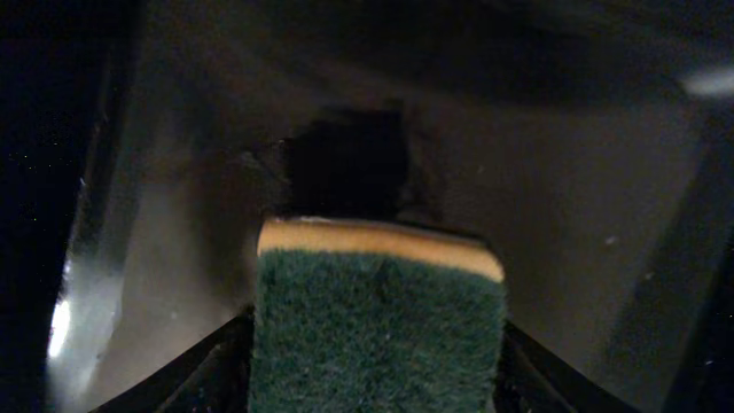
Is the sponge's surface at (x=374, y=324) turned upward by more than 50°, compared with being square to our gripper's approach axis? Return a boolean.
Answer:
False
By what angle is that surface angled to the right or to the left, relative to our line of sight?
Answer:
2° right
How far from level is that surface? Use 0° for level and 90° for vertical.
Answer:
6°
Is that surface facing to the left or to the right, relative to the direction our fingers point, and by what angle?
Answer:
1° right
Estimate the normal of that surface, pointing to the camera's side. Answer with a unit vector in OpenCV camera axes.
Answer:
x=0.01, y=0.01, z=-1.00
